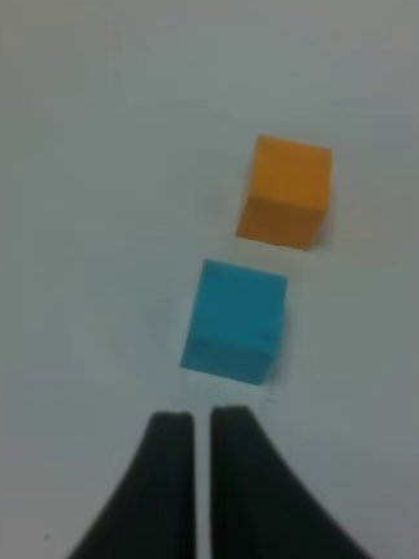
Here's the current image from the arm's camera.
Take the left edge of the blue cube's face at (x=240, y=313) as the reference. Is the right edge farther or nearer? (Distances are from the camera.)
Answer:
farther
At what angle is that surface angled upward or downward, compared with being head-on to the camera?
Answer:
up by 23 degrees
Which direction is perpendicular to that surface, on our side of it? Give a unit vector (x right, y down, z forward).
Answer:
x=0.16, y=-0.41, z=-0.90
